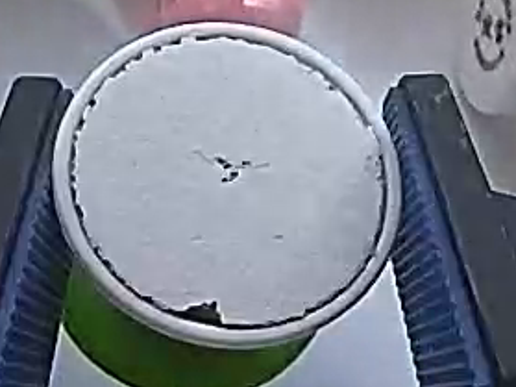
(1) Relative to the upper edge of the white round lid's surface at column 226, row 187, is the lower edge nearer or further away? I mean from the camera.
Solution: nearer
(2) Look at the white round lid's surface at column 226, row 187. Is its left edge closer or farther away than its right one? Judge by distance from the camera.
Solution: closer
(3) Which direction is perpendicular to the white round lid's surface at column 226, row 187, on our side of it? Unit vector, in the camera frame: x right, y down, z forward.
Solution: [0.20, -0.33, -0.92]
